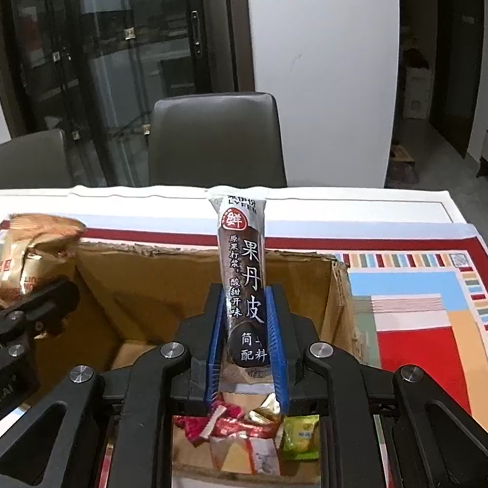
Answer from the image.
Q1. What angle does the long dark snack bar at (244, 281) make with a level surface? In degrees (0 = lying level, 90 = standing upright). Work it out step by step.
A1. Ends: lower (248, 367); upper (240, 194)
Axis, upper to lower (right, down, forward): (0.04, 0.86, -0.51)
Up: (-0.08, -0.76, -0.65)
Result: 19°

